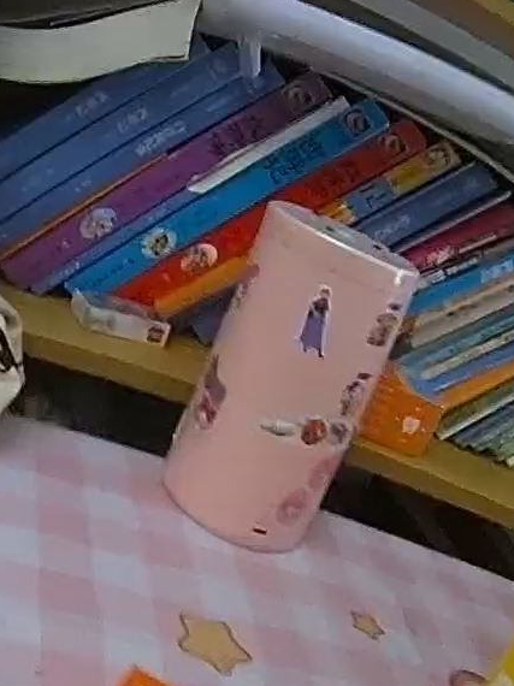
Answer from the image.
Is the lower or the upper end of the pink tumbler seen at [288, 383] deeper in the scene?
Lower
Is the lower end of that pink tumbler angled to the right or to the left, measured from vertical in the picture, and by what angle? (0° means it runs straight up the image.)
25° left
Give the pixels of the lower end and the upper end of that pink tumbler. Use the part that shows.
[215, 533] and [353, 230]
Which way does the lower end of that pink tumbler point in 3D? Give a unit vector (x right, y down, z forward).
[-0.40, 0.88, 0.26]
